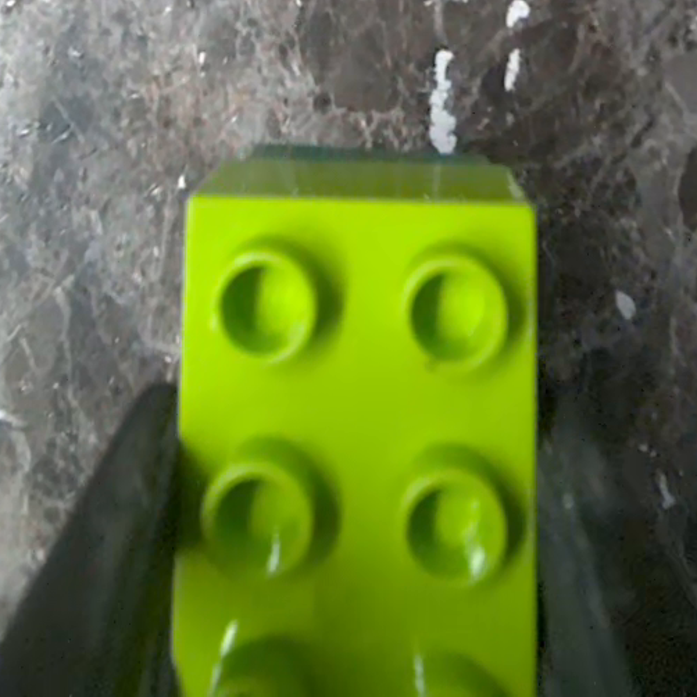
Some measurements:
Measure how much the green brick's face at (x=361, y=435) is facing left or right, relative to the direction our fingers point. 1 degree left
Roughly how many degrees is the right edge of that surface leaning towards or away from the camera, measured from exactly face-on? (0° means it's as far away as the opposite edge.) 1 degree towards the camera
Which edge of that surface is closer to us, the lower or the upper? the upper edge
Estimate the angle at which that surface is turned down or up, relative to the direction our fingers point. 36 degrees up
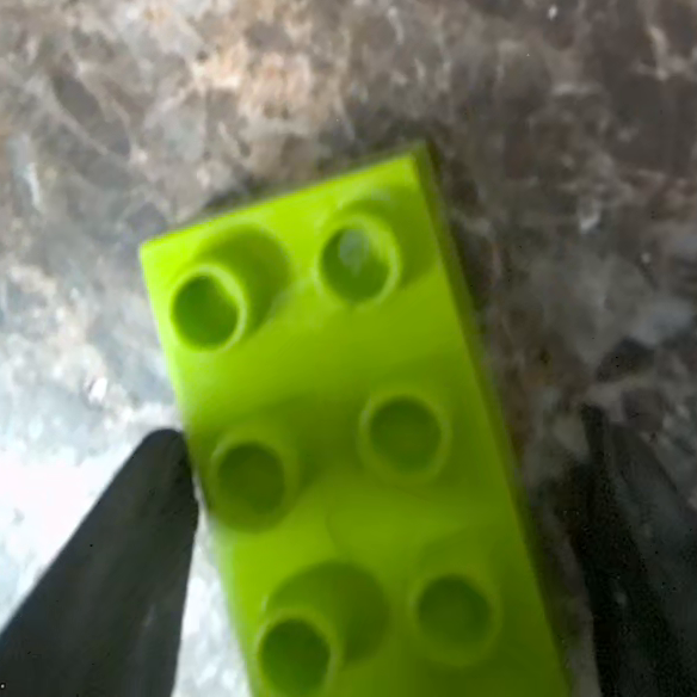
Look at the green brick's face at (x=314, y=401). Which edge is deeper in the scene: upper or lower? the lower edge
